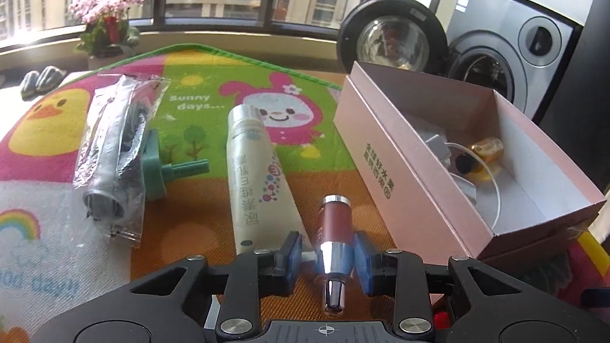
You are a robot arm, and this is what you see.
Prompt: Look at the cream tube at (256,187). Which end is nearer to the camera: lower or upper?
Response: Lower

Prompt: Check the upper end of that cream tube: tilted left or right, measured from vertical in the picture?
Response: Left

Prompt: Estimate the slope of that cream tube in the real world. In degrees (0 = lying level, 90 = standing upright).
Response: 7°

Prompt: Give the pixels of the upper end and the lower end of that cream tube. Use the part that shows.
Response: (243,104) and (273,269)

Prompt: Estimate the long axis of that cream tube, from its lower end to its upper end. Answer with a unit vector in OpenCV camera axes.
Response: x=-0.24, y=-0.75, z=0.61

